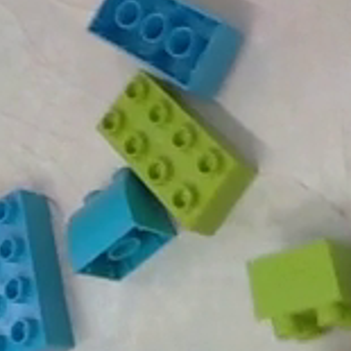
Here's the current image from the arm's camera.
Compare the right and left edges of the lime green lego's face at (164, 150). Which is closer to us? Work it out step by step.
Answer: Normal (right, down, forward): [-0.50, -0.17, -0.85]
Result: Right
